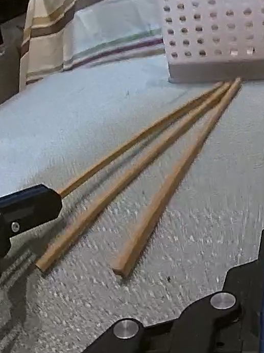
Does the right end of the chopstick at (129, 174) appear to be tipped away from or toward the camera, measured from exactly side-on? away from the camera
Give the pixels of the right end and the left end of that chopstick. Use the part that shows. (229, 87) and (40, 270)
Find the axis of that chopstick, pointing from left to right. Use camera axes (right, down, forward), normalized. [0.63, -0.59, 0.50]
